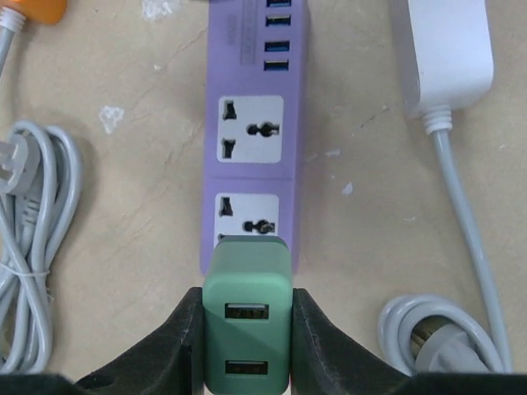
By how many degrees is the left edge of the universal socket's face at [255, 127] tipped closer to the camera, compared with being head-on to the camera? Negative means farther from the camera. -12
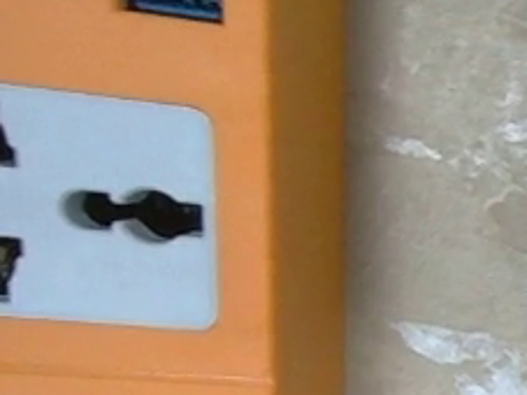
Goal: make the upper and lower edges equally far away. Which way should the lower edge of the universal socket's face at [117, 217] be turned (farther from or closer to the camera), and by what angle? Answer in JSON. {"turn": "closer", "degrees": 6}
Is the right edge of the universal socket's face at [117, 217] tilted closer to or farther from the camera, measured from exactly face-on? closer
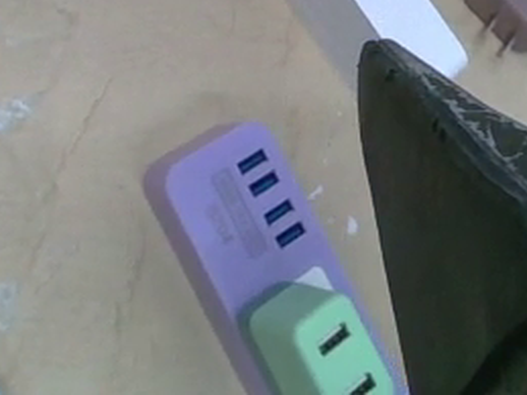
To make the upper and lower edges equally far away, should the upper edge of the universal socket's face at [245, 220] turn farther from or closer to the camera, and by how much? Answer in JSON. {"turn": "none", "degrees": 0}
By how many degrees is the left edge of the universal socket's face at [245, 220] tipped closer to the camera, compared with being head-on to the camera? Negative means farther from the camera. 18
